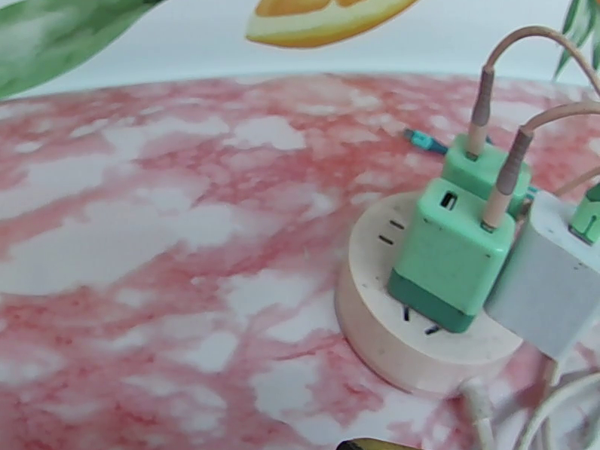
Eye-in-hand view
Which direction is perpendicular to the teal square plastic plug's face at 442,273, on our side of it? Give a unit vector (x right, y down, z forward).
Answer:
x=-0.48, y=0.51, z=-0.71
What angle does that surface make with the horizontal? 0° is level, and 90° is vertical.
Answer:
87°
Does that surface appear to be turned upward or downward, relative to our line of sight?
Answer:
Down
